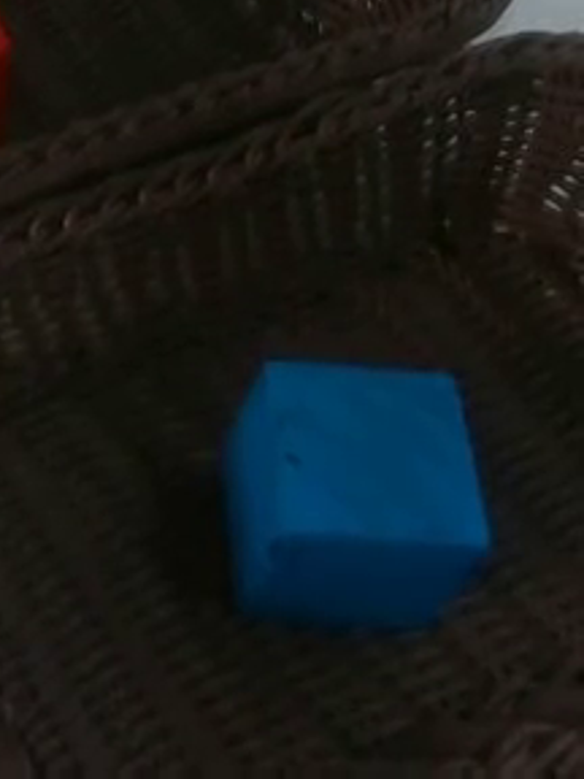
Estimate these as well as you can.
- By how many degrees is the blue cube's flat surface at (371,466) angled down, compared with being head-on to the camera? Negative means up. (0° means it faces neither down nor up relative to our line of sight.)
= -30
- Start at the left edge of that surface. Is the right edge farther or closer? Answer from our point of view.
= farther
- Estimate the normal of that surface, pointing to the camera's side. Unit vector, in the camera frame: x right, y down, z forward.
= x=0.23, y=-0.52, z=-0.82
